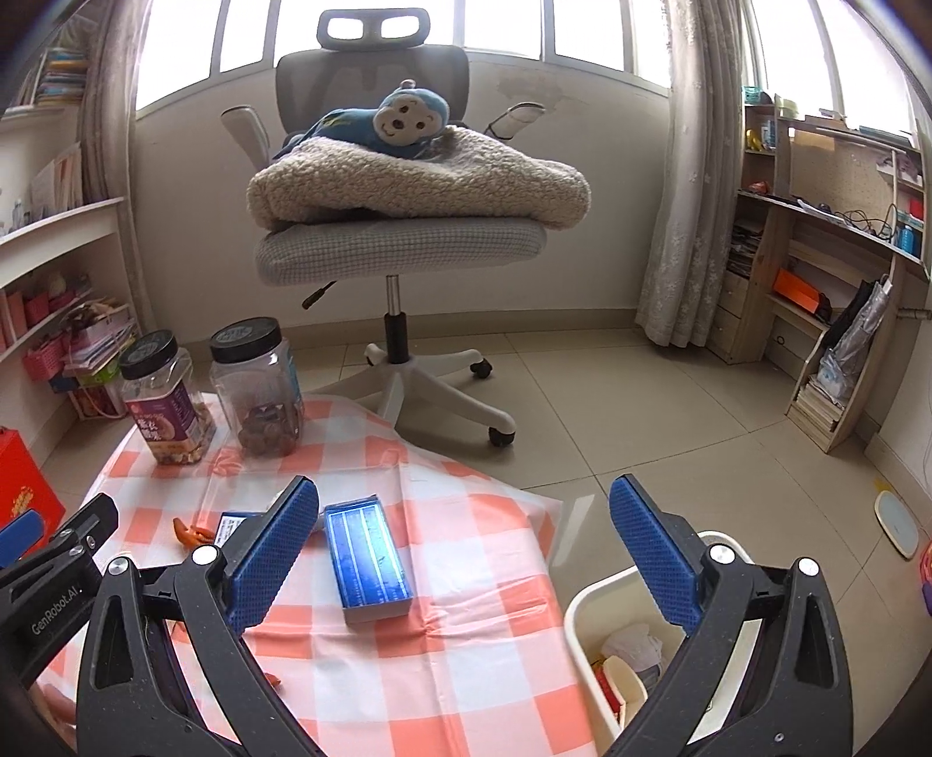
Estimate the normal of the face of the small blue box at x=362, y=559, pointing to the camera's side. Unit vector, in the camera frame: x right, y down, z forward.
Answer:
x=0.00, y=-0.86, z=-0.51
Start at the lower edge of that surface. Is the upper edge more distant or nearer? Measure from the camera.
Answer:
More distant.
